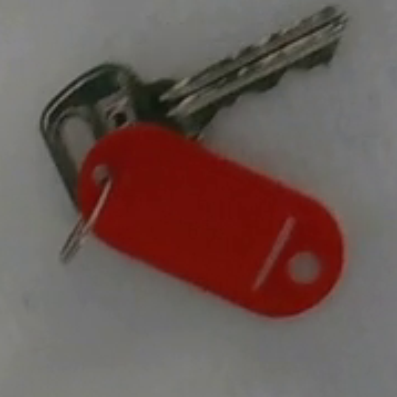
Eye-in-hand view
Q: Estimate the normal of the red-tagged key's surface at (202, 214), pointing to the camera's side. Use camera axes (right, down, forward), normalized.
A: x=-0.09, y=0.17, z=-0.98
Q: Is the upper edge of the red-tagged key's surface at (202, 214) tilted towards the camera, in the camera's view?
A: yes
